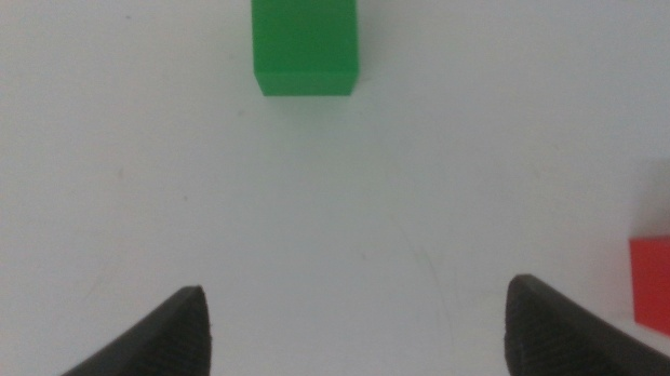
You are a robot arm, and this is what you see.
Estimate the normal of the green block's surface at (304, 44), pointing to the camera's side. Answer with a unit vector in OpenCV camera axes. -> [0.02, -0.07, -1.00]
